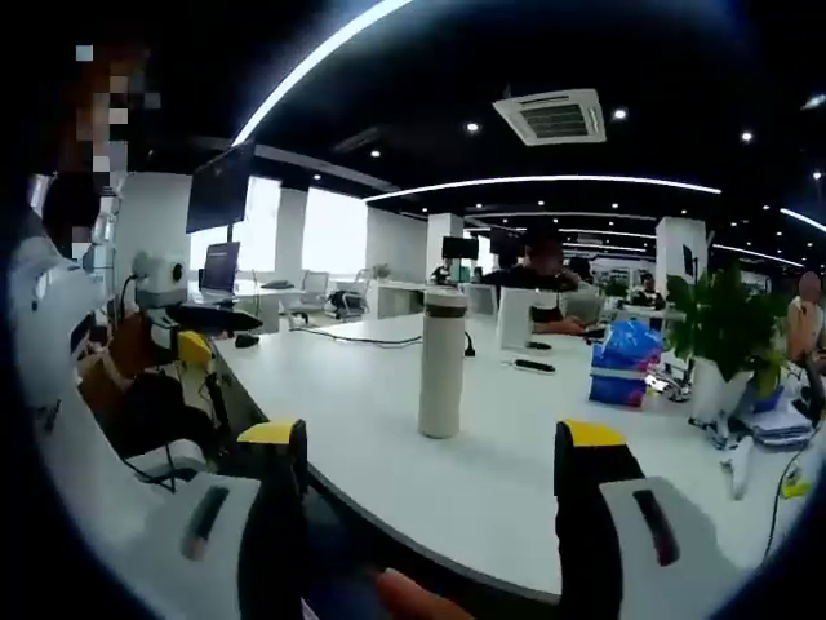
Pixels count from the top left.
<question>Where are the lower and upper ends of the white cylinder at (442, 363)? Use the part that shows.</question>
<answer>(438, 436) and (445, 290)</answer>
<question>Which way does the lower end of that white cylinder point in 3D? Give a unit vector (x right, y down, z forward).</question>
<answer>[-0.02, 0.98, 0.18]</answer>
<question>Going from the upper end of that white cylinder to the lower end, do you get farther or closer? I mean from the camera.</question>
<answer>Farther.</answer>
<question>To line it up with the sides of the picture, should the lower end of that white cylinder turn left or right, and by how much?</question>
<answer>Turn it 3° right.</answer>
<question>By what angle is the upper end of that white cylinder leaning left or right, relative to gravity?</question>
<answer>1° left.</answer>
